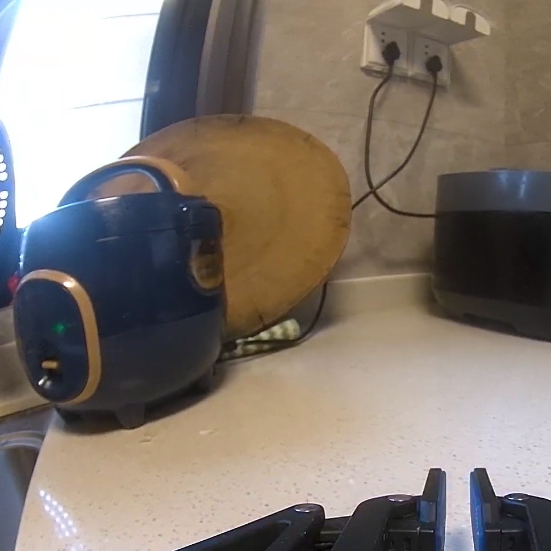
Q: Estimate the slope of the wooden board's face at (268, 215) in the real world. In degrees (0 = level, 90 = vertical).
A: 70°
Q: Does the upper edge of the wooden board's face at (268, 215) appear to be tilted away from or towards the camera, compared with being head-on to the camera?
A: Away from the camera
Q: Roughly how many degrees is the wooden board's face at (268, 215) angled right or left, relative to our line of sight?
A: Right by 2°
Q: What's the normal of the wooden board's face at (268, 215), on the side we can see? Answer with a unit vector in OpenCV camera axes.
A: x=0.04, y=-0.24, z=-0.97
